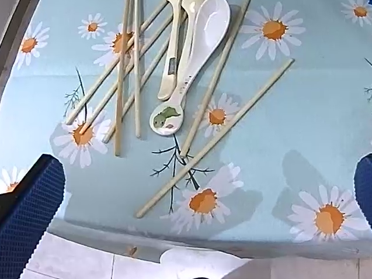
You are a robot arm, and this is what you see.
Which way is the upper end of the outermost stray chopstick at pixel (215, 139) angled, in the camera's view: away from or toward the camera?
away
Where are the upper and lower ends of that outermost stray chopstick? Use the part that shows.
(292, 58) and (136, 217)
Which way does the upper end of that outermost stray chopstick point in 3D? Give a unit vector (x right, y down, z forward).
x=0.71, y=-0.70, z=0.11
